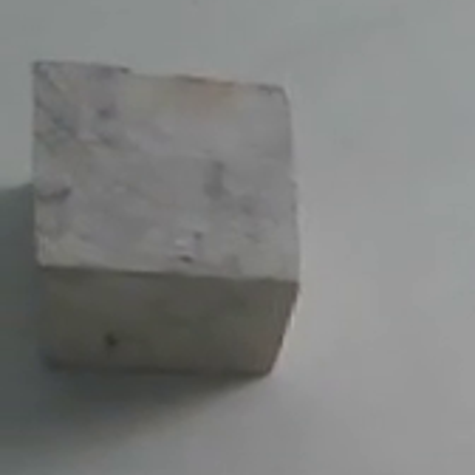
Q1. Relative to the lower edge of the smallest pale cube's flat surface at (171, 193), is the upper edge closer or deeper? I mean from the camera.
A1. deeper

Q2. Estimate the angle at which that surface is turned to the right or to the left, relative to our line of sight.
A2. right by 5 deg

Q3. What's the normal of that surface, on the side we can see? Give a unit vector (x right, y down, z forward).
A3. [0.10, -0.47, -0.88]

